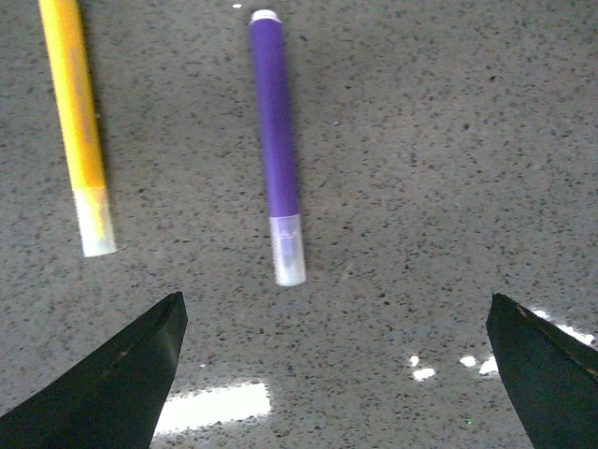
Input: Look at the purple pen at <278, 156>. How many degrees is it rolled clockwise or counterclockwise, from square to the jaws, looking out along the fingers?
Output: Counterclockwise by 8°.
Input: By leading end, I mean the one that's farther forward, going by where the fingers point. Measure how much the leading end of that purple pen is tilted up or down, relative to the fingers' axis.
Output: Up by 66°.
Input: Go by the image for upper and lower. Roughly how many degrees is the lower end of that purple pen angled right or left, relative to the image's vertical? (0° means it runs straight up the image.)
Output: Right by 6°.
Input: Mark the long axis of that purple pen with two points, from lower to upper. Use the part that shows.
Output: <291, 285> and <264, 10>
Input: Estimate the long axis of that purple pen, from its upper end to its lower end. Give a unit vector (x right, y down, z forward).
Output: x=0.09, y=0.99, z=0.08
